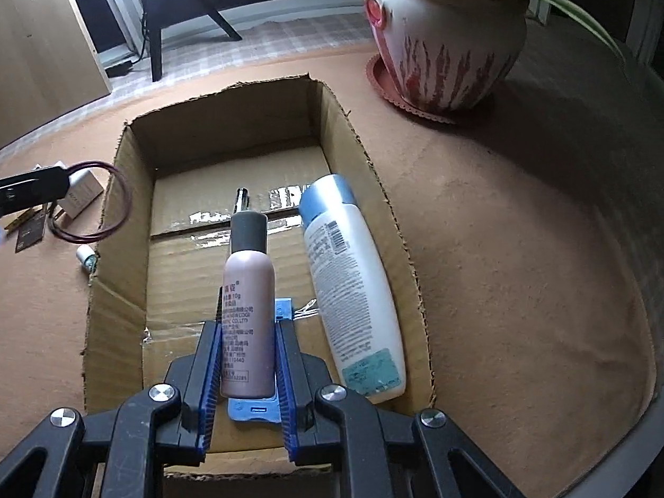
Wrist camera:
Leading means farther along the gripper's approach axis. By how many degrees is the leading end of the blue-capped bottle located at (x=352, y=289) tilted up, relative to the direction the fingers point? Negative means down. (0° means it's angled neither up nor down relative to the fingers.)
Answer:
44
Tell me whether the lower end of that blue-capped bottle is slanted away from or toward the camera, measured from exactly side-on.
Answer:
Toward the camera.
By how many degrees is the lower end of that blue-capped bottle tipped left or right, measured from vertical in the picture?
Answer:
14 degrees right.
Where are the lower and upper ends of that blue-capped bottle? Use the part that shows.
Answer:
(x=376, y=402) and (x=320, y=178)
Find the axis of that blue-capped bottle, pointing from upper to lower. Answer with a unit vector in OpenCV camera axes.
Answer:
x=0.23, y=0.85, z=-0.47
